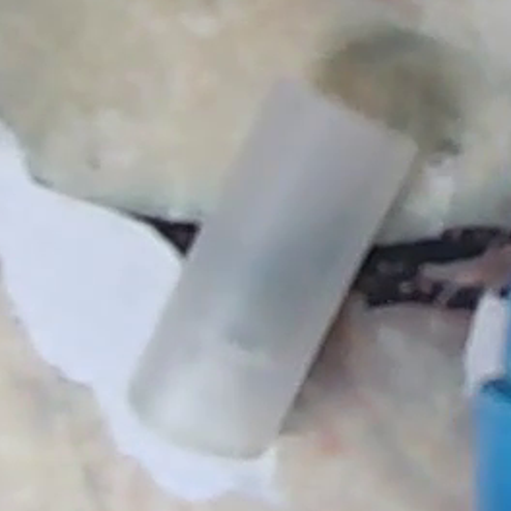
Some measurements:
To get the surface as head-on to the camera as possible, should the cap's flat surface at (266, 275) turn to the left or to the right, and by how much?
turn it 26 degrees right

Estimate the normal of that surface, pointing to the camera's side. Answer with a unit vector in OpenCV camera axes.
(-0.45, 0.01, -0.89)

